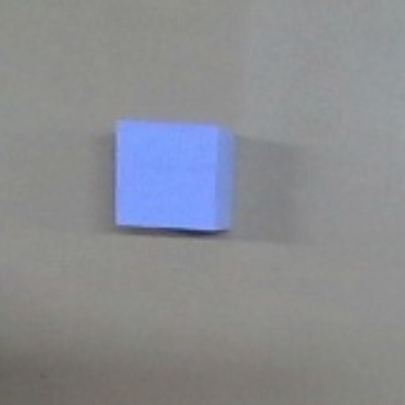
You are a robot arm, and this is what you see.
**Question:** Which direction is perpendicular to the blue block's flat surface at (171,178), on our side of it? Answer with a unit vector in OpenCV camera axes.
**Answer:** x=-0.20, y=0.00, z=-0.98

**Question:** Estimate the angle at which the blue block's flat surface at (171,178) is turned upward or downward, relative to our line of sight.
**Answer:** up by 1 deg

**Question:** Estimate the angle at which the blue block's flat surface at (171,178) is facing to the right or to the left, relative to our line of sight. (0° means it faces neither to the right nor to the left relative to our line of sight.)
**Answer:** left by 13 deg

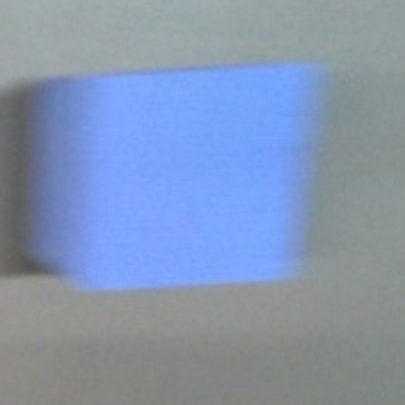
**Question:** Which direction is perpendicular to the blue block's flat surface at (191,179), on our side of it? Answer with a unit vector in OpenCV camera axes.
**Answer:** x=0.36, y=0.15, z=-0.92

